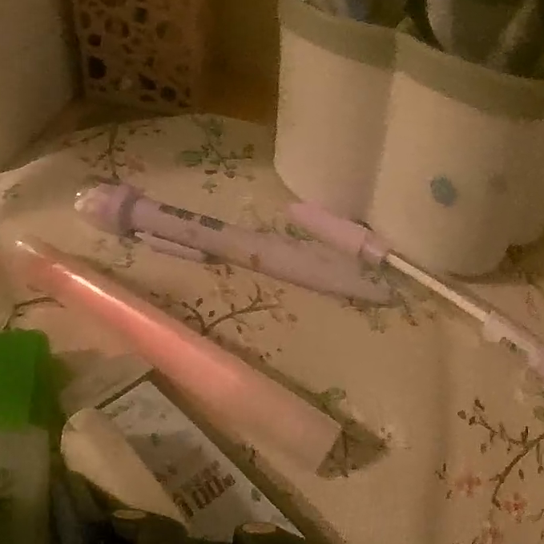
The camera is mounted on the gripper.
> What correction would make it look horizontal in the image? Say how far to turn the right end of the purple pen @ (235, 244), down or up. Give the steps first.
Ends: right (392, 293); left (74, 203)
Result: Turn it up by 16 degrees
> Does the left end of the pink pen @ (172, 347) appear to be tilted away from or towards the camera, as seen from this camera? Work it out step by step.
Ends: left (14, 242); right (325, 457)
Axis, right to left (right, down, forward): x=-0.83, y=-0.45, z=0.33
Result: Away
